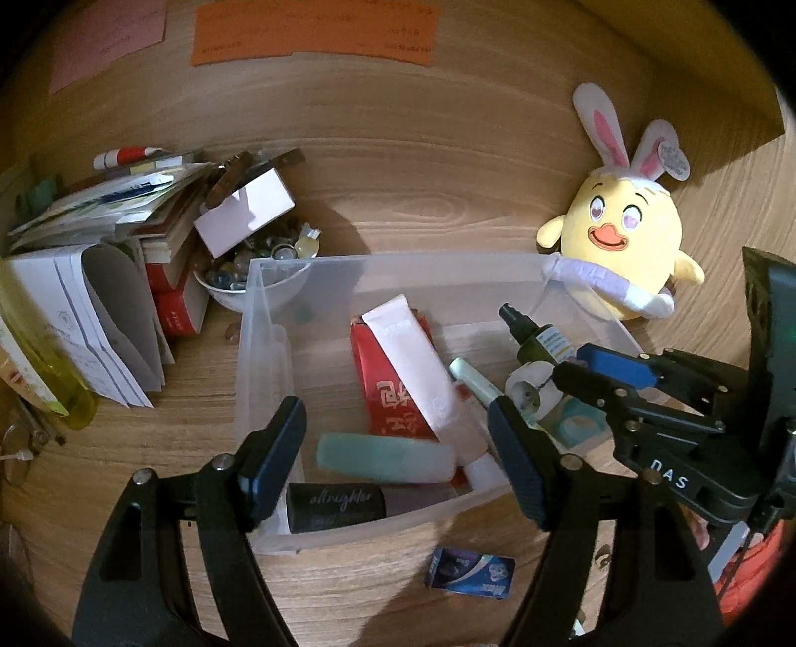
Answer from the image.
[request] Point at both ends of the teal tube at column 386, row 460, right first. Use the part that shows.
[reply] column 457, row 465 and column 317, row 449
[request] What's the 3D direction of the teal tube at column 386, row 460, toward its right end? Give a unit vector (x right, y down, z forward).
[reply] (0.99, 0.13, 0.02)
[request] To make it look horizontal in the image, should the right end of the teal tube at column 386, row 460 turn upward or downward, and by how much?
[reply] turn it 7 degrees upward
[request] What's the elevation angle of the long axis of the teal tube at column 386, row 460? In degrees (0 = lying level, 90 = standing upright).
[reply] 2 degrees
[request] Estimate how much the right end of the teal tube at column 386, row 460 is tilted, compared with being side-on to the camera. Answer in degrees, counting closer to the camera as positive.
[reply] -2
